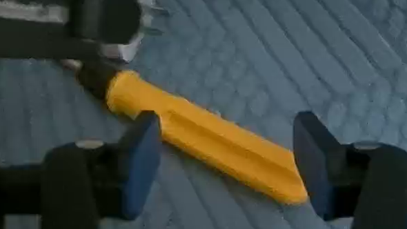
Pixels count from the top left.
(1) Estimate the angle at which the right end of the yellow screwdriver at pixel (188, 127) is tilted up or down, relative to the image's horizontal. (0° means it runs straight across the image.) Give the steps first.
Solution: Ends: right (311, 190); left (68, 57)
Result: 29° down.
